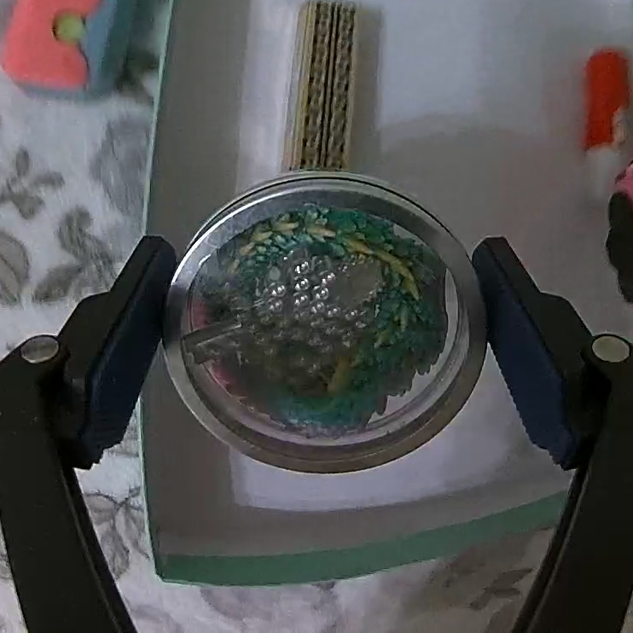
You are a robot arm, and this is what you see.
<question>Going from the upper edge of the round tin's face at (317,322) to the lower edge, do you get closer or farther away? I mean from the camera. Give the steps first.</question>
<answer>Normal (right, down, forward): x=-0.11, y=0.24, z=-0.96
Result: farther away</answer>
